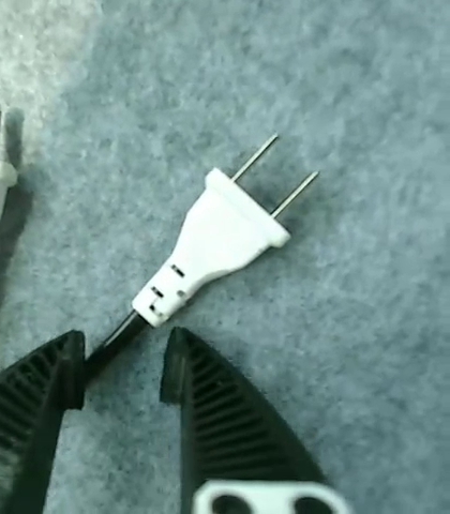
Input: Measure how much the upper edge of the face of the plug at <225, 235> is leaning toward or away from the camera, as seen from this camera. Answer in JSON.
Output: {"direction": "toward", "degrees": 7}
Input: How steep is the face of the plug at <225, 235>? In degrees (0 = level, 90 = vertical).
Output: 15 degrees.
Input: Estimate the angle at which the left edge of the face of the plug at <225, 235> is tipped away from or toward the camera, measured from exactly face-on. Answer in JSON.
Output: {"direction": "away", "degrees": 4}
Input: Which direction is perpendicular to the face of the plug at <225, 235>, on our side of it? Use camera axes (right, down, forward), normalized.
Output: x=-0.07, y=0.17, z=-0.98
